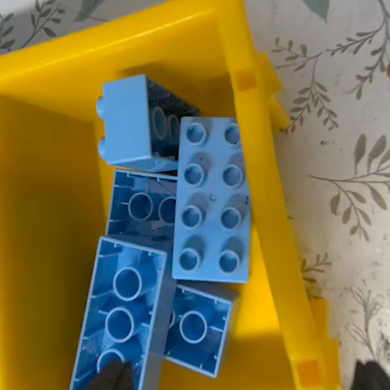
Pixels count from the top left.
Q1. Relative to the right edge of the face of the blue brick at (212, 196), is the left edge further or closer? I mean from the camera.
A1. further

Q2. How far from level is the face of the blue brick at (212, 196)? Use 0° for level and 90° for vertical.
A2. 5 deg

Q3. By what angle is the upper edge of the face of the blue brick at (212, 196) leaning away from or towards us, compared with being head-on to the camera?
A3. 2 deg away from us

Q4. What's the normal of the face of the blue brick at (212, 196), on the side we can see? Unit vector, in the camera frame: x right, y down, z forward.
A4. [-0.26, -0.05, -0.96]

